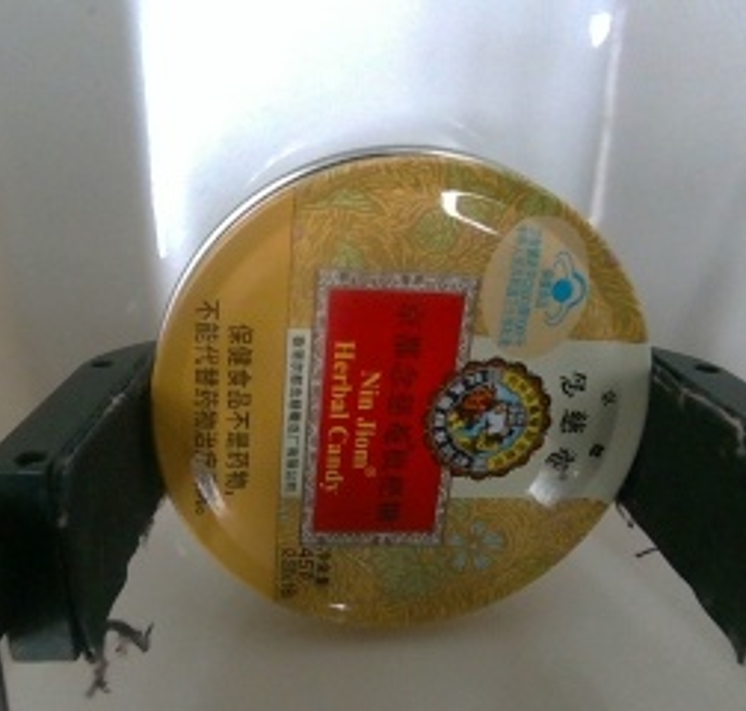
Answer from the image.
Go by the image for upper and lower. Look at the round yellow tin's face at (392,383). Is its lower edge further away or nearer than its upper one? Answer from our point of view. further away
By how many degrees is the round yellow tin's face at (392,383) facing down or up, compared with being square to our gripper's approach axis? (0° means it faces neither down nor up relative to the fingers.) down by 1°
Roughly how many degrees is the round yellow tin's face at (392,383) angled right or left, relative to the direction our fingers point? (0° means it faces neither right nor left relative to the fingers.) right by 2°
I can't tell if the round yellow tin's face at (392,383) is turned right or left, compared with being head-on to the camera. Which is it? right
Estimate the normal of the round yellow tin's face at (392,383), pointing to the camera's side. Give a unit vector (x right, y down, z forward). x=0.11, y=0.31, z=-0.95
